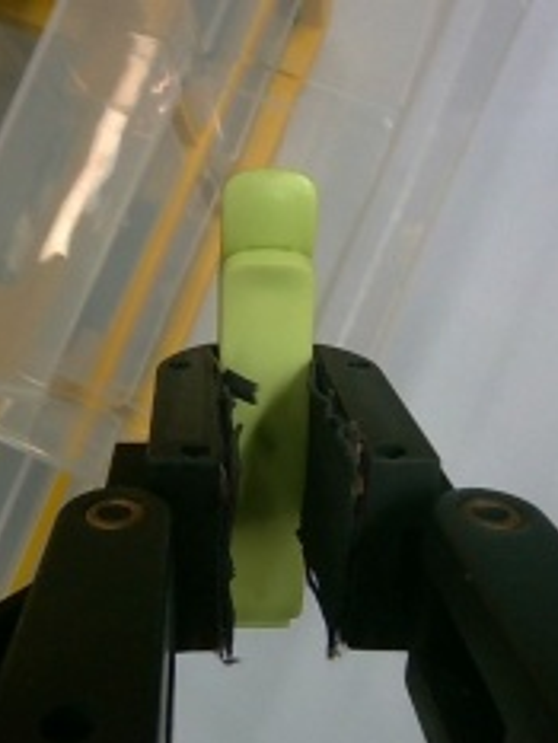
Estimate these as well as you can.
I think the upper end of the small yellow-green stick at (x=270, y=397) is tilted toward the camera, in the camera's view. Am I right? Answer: yes
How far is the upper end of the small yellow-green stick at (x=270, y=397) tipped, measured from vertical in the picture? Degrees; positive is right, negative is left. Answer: 0
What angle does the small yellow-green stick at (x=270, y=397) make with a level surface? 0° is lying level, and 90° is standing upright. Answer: 20°
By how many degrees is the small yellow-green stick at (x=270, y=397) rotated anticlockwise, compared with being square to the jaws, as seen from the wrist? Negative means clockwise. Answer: 1
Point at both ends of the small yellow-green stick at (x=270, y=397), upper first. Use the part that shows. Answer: (x=271, y=170) and (x=267, y=627)
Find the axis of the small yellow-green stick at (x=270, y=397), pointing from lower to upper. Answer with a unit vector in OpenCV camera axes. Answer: x=0.01, y=-0.96, z=-0.27
